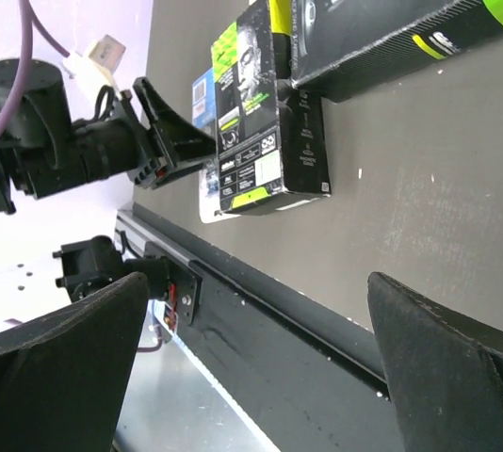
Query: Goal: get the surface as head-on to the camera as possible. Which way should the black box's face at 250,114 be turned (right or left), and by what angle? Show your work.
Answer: Normal (right, down, forward): [-0.81, -0.02, -0.59]
Result: turn it right by 56°
